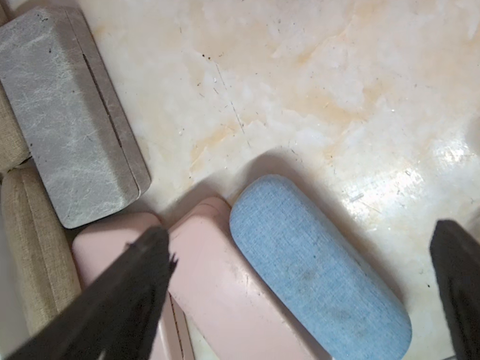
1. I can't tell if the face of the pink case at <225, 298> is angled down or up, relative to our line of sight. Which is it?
down
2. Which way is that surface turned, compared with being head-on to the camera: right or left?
left
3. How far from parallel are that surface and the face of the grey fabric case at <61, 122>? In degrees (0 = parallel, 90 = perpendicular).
2°
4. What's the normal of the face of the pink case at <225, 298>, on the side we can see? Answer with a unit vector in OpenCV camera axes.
(-0.30, 0.38, -0.87)
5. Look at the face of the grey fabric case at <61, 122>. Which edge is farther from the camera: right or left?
left
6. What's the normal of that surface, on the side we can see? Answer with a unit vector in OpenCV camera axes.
(-0.33, 0.39, -0.86)
